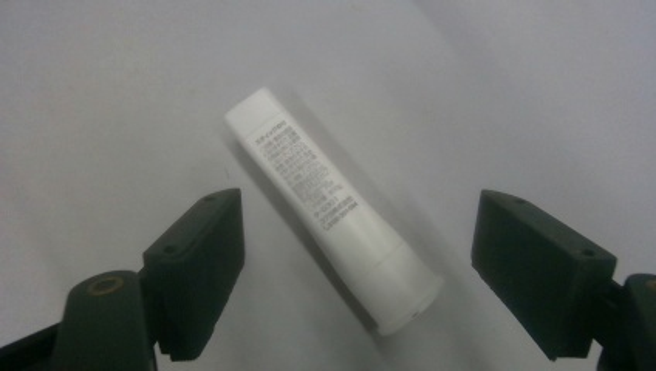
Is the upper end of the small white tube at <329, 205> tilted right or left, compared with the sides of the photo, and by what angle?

38° left

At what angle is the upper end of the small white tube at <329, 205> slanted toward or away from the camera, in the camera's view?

9° away

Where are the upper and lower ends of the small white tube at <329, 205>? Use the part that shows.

<246, 99> and <415, 316>

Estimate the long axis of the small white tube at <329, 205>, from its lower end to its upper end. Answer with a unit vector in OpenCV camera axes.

x=-0.61, y=-0.77, z=0.19

